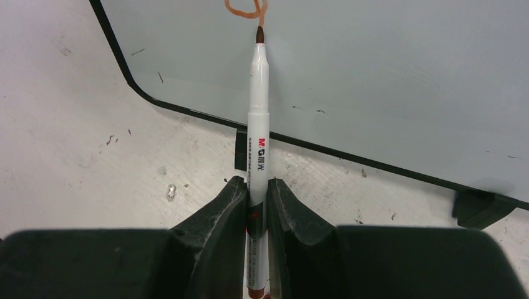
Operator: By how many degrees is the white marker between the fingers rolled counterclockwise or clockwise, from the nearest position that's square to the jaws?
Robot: 1 deg CW
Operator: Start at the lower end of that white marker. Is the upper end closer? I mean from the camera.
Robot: yes
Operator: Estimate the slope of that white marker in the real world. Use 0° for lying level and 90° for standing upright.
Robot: 15 deg
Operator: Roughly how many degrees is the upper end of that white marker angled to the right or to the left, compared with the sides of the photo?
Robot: 1 deg right
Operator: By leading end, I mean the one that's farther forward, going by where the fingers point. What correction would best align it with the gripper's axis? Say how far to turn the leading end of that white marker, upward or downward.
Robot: turn it 48 deg down
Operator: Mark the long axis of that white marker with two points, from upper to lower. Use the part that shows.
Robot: <260, 26> and <255, 298>
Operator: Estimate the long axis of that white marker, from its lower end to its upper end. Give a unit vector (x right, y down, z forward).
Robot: [0.02, -0.99, -0.15]
